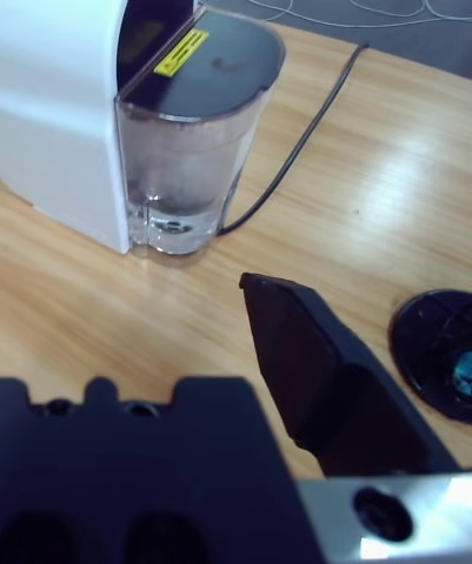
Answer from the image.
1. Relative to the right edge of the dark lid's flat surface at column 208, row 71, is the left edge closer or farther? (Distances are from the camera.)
closer
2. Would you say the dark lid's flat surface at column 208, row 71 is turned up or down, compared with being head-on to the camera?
up
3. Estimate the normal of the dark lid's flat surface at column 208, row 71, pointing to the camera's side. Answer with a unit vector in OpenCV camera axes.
x=0.21, y=-0.44, z=-0.88
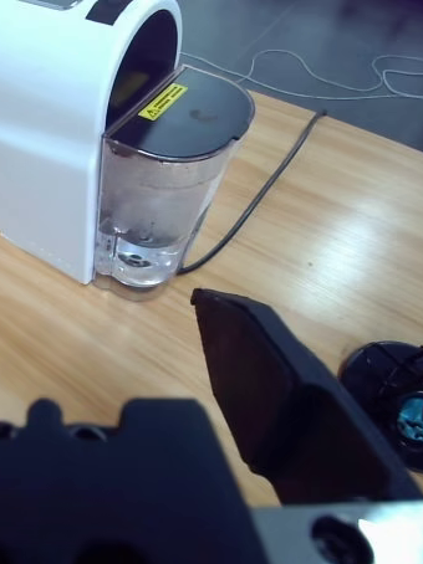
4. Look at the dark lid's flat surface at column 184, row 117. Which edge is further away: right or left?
right
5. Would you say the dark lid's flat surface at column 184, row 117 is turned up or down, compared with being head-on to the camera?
up
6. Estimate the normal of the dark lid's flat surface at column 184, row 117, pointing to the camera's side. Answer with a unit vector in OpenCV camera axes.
x=0.28, y=-0.55, z=-0.78
